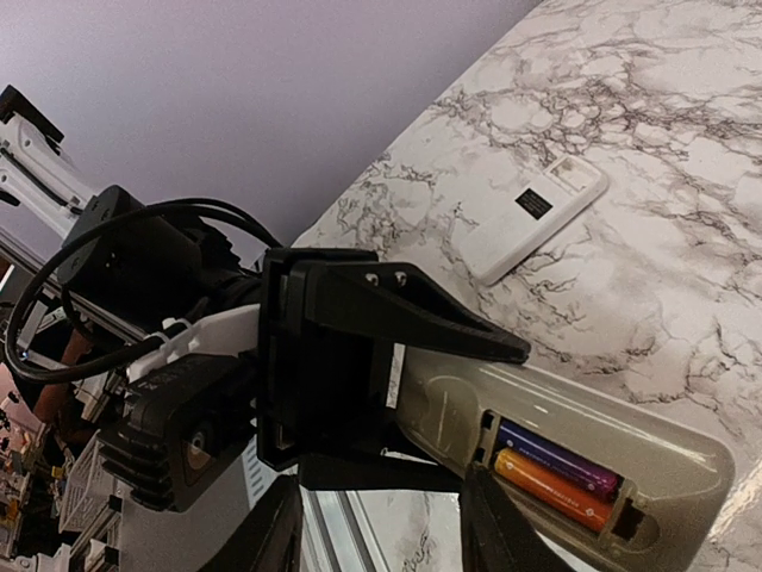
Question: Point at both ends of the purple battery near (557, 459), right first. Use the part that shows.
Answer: (616, 491) and (498, 427)

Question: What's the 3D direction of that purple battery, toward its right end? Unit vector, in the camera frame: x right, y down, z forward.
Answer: (0.54, 0.19, -0.82)

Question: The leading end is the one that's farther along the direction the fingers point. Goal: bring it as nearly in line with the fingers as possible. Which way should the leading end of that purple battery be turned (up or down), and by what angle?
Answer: Turn it 14° up

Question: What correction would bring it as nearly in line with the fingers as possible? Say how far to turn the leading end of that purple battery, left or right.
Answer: Turn it 32° right

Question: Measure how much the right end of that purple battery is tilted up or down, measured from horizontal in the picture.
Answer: 28° down

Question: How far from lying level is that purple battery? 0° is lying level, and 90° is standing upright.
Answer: 1°

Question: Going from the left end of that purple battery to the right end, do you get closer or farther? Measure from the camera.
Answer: Closer

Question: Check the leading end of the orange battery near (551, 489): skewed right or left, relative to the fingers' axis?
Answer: Left

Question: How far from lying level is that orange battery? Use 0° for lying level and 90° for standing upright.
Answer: 1°

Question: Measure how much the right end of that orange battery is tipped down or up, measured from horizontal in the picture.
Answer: 31° down

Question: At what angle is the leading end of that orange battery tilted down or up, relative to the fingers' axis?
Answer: 13° down

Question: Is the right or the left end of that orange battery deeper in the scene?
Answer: The left end

